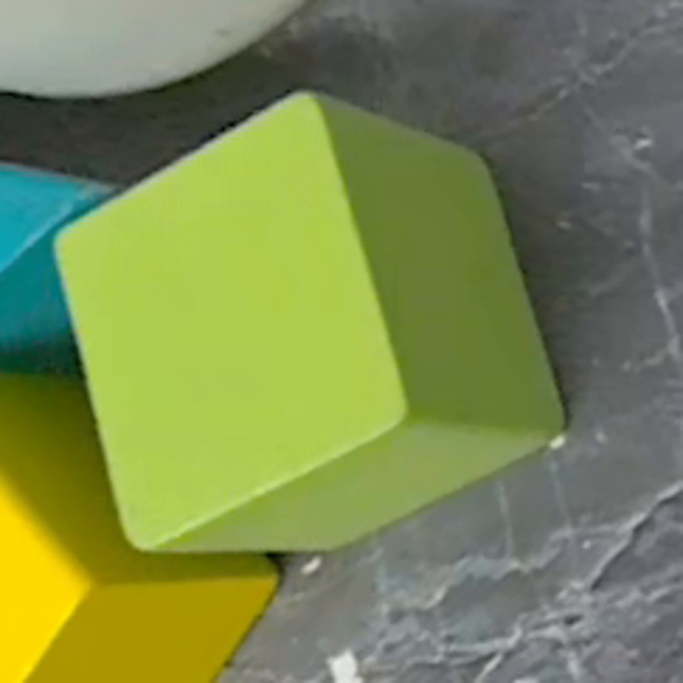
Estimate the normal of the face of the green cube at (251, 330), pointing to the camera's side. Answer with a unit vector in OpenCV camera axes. [-0.54, -0.09, -0.84]
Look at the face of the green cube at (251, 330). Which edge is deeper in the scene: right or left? Left.
